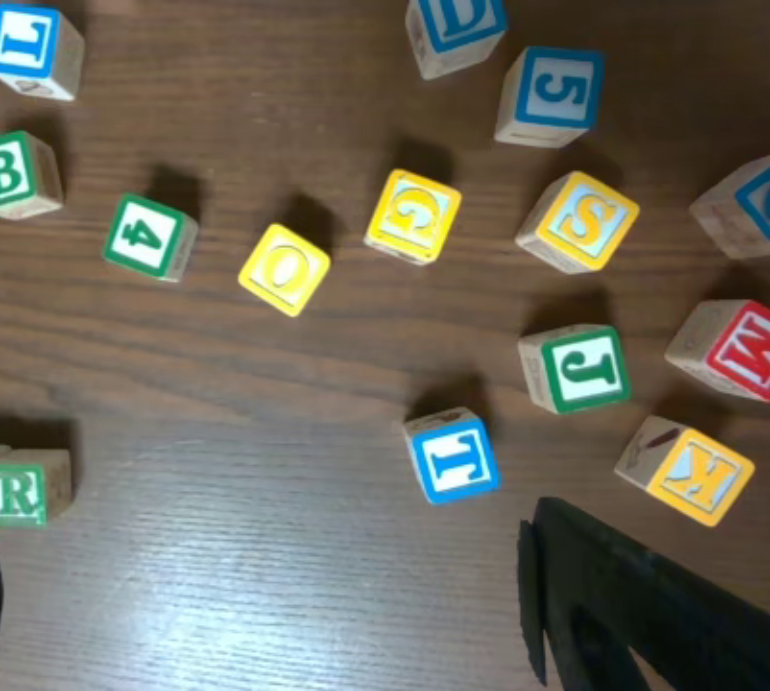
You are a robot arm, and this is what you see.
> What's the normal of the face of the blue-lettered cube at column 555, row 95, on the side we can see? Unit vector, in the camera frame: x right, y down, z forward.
[0.09, 0.05, -0.99]
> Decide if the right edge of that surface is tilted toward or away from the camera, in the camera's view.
away
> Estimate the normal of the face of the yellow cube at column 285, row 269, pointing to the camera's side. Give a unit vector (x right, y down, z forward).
[0.09, 0.06, -0.99]
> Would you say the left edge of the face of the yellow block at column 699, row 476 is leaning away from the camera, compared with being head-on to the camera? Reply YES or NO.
NO
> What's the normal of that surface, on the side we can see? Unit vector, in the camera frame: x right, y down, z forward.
[0.09, 0.05, -0.99]
